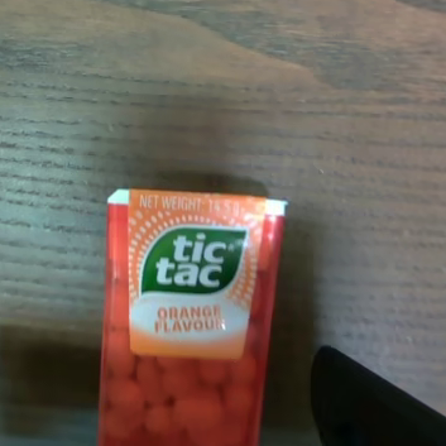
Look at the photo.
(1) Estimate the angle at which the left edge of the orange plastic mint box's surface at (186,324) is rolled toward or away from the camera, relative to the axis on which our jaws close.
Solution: toward by 2°
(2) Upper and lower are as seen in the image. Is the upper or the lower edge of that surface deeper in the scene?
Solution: lower
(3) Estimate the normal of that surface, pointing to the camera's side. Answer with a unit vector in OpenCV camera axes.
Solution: [0.17, 0.10, -0.98]
